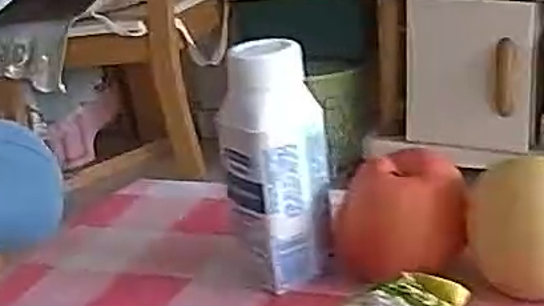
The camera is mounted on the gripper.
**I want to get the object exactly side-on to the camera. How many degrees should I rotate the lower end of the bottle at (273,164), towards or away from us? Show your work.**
Ends: lower (295,290); upper (256,38)
Axis, upper to lower (right, down, forward): x=0.15, y=0.94, z=0.29
Result: turn it towards us by 18°

